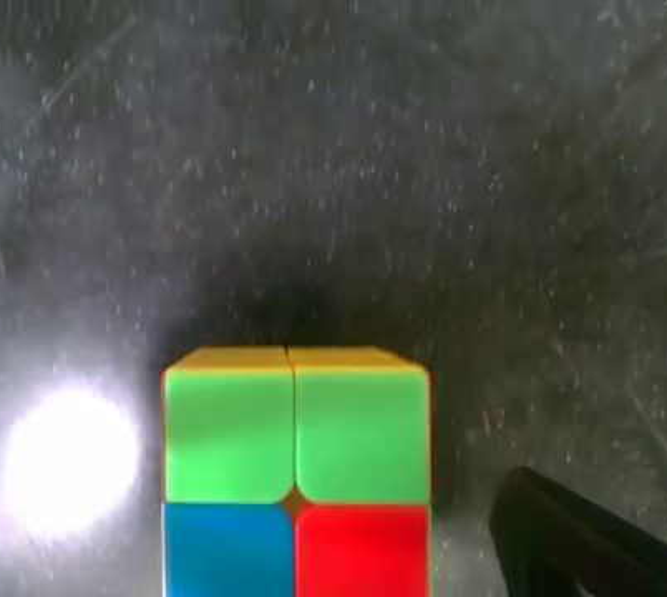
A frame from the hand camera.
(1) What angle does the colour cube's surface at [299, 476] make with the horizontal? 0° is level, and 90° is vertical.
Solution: 1 degree
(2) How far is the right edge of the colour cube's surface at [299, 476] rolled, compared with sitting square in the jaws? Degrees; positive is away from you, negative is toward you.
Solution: -3
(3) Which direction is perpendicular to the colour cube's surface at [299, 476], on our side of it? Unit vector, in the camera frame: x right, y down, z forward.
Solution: [0.11, -0.05, -0.99]
